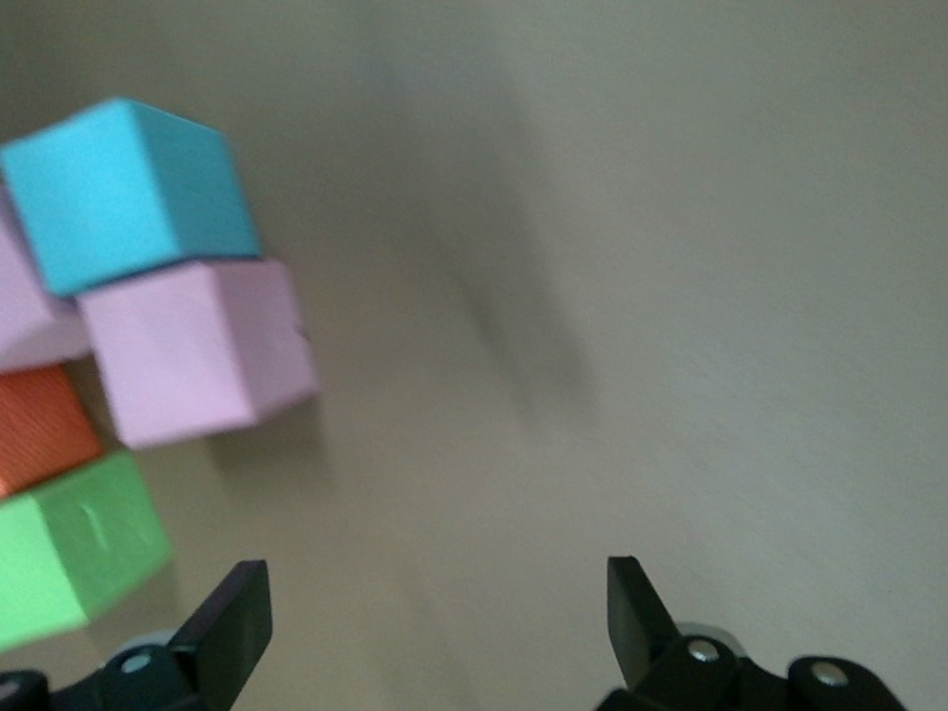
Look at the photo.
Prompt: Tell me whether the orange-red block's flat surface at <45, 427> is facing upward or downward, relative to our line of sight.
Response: Up.

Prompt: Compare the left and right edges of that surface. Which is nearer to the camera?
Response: Left.

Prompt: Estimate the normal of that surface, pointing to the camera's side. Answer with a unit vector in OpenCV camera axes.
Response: [0.95, -0.29, -0.12]

